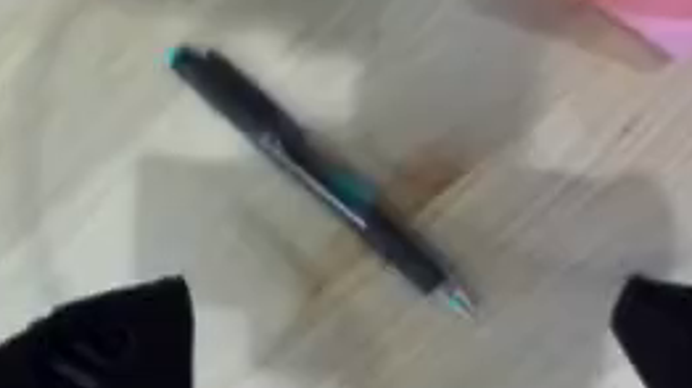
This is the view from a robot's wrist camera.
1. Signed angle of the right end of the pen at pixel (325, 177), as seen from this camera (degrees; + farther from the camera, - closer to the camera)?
4
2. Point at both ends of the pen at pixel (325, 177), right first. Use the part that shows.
(475, 313) and (178, 44)
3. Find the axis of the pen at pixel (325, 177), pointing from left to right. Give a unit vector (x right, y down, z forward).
x=0.73, y=0.67, z=0.10
